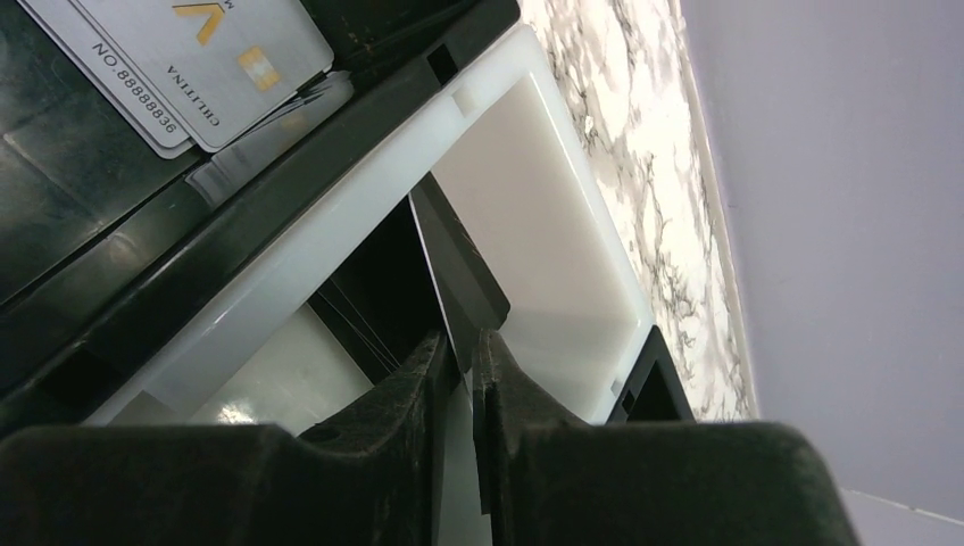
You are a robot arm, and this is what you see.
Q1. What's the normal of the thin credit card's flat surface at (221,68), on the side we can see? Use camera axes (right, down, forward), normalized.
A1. [0.69, 0.04, -0.72]

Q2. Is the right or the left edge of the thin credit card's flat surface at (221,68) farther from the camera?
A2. right

